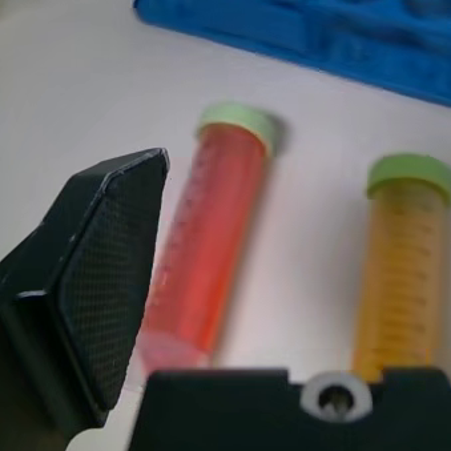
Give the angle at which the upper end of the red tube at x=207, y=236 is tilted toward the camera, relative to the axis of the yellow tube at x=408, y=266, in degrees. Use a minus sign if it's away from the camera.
-1
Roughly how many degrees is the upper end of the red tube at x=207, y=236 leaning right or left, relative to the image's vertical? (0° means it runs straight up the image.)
right by 18 degrees
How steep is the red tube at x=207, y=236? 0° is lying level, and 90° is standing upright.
2 degrees
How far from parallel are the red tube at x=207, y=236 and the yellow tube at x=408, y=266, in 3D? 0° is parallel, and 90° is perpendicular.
1 degree
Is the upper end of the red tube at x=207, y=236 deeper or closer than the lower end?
deeper
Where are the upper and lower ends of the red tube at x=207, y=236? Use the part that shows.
x=248, y=107 and x=162, y=377
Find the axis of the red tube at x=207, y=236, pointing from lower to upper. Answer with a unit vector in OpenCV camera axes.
[0.27, -0.90, 0.36]
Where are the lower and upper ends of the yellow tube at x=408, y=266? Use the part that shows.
x=394, y=386 and x=420, y=154
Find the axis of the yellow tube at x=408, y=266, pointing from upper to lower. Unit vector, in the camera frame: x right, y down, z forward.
[-0.26, 0.90, -0.35]
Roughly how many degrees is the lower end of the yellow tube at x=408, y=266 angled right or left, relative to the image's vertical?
left by 6 degrees
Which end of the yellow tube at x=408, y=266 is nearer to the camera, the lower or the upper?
the lower end
